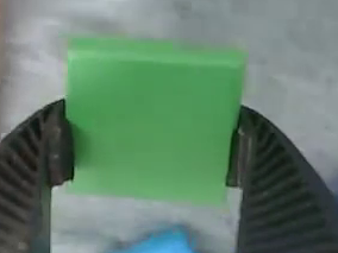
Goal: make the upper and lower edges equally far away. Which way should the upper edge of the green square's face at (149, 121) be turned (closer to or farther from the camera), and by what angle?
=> Turn it farther from the camera by 27°
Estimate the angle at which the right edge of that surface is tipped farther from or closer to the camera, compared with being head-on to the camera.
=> Closer by 6°
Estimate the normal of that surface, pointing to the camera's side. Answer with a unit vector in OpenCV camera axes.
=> (-0.05, 0.45, -0.89)
